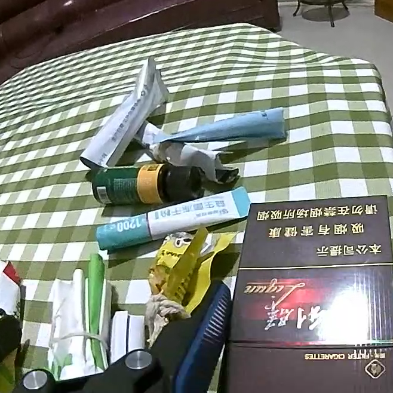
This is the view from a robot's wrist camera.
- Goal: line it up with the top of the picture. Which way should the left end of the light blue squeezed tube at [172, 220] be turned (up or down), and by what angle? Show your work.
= Ends: left [96, 240]; right [249, 200]
Result: turn it up by 15 deg
